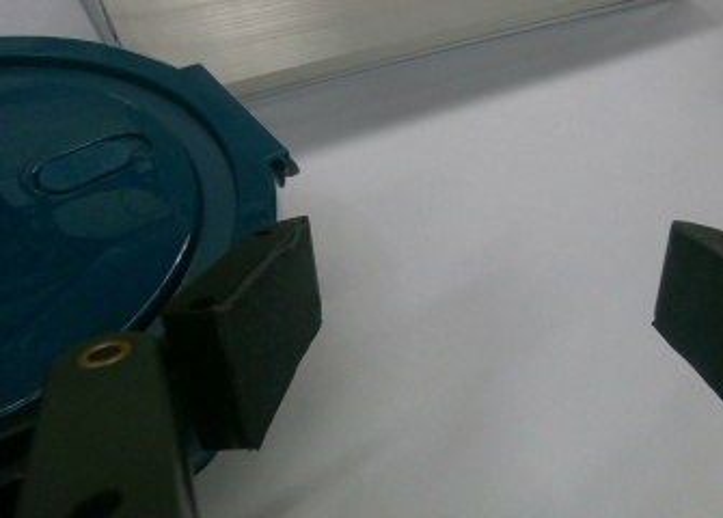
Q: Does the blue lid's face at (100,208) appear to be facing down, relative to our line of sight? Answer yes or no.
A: no
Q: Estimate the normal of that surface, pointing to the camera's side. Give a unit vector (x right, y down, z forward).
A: x=-0.01, y=-0.51, z=-0.86
